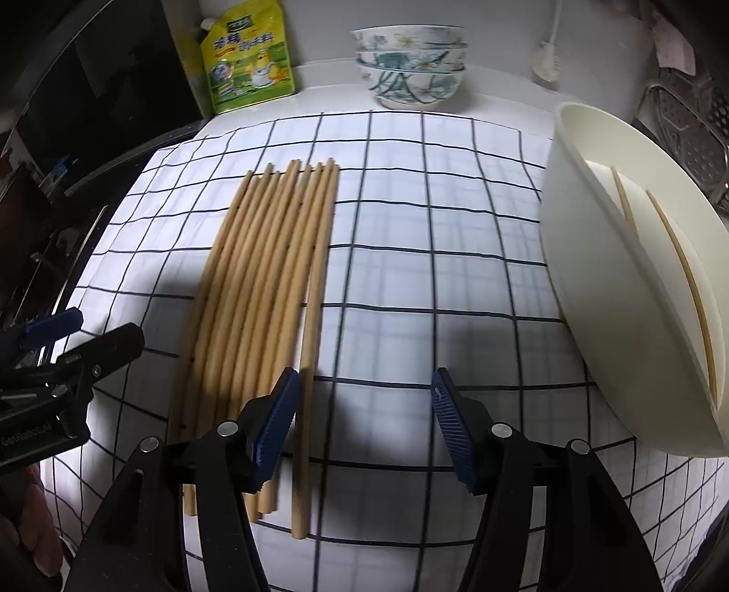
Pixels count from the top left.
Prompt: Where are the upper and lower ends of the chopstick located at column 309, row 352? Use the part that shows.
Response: column 336, row 165 and column 299, row 539

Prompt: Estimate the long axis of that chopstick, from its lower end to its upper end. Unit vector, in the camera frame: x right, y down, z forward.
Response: [0.03, -0.88, 0.47]

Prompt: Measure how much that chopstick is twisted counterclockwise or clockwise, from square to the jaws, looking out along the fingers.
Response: 2° clockwise

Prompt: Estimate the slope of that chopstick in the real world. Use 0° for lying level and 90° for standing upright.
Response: 0°

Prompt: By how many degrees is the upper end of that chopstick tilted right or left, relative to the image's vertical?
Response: 6° right

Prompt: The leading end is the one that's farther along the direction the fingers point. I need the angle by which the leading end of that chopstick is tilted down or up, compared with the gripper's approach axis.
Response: 50° up

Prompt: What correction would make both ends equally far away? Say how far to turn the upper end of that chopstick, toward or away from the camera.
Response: turn it 26° toward the camera

